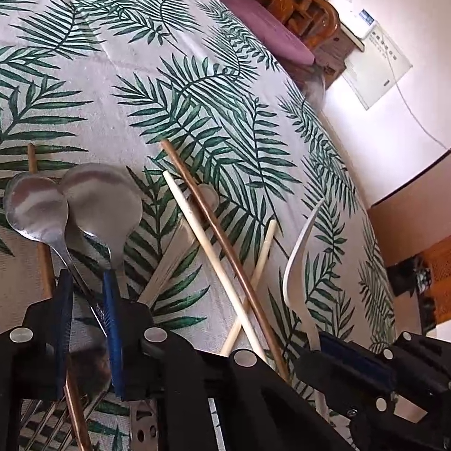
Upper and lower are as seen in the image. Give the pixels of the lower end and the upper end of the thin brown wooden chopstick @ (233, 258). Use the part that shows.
(287, 381) and (162, 140)
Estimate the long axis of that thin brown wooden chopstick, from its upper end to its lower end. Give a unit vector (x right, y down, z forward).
(0.51, 0.86, -0.05)
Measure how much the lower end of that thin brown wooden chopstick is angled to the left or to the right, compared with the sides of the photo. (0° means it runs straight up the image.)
27 deg to the right.
